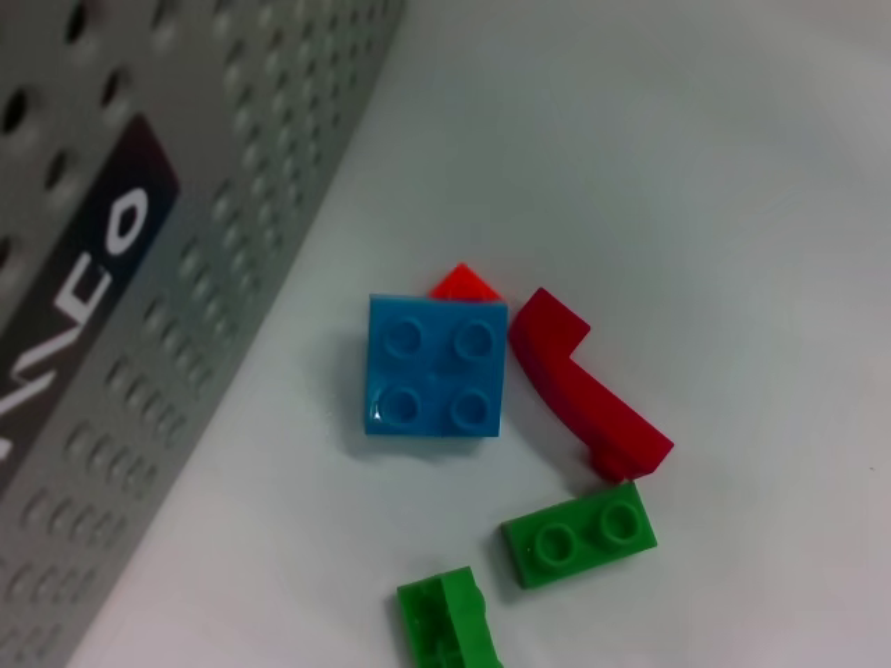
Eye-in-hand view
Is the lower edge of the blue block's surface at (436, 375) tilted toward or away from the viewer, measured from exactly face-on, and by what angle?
away from the viewer by 6 deg
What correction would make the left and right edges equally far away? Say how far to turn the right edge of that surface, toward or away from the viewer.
turn it toward the viewer by 6 deg
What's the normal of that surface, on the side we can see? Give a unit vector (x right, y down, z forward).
(0.12, 0.06, -0.99)
